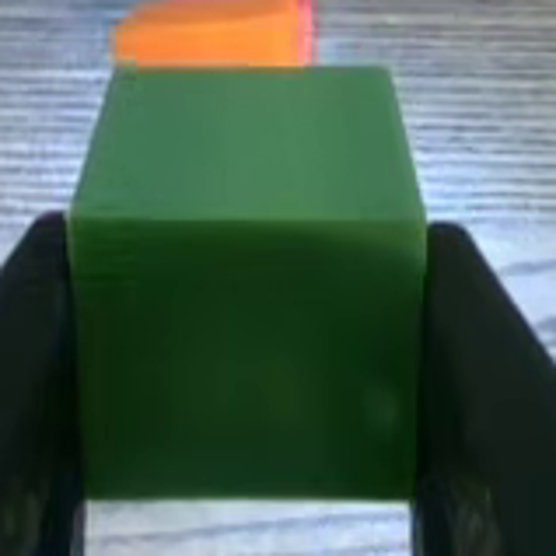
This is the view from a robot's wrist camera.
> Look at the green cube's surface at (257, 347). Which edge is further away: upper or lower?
Lower.
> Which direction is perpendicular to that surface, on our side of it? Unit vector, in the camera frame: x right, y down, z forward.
(0.01, 0.39, -0.92)
